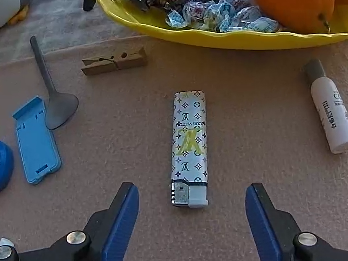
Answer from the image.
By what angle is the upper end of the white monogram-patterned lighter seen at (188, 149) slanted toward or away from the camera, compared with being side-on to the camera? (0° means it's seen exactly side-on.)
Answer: 21 deg away
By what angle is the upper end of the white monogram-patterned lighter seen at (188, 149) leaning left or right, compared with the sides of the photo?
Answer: 1 deg right
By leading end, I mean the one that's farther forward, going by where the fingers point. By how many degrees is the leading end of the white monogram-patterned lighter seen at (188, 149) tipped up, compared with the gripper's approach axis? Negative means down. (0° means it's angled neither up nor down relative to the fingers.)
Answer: 49
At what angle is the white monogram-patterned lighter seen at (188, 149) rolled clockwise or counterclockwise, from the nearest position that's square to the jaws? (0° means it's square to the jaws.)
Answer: 1 deg clockwise
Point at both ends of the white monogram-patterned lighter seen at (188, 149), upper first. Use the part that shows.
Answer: (190, 90) and (187, 207)
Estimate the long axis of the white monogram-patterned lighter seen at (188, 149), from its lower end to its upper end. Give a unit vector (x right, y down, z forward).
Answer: (0.04, -0.92, 0.40)
